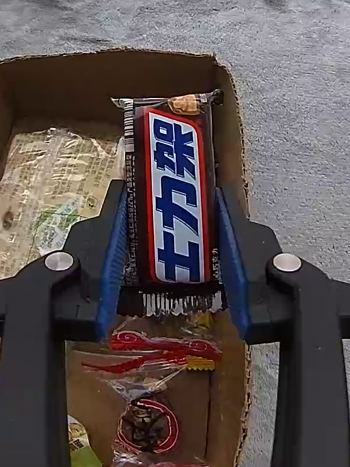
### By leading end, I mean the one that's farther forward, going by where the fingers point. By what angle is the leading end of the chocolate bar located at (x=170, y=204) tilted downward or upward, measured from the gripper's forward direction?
57 deg up

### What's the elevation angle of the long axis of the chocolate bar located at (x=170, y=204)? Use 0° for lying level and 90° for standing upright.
18 deg

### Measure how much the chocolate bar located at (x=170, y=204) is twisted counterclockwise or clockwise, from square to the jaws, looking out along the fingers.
3 deg CCW

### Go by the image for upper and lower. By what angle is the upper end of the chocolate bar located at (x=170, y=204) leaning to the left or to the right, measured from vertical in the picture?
2 deg left

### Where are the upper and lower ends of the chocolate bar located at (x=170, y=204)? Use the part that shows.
(x=165, y=92) and (x=175, y=314)

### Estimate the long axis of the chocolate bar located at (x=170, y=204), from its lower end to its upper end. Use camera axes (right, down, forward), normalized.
[-0.04, -1.00, -0.05]

